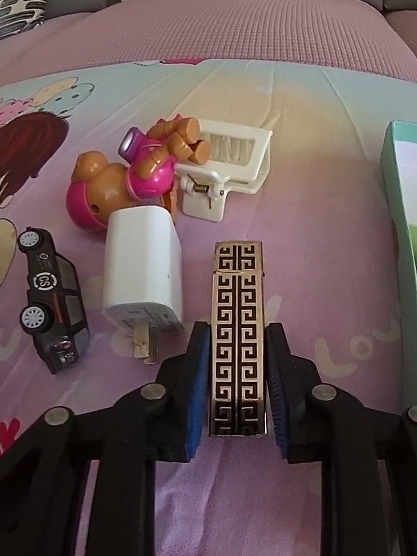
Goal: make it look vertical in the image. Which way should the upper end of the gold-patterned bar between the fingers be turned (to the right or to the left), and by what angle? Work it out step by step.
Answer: Ends: upper (239,241); lower (236,436)
Result: Turn it 1° to the left.
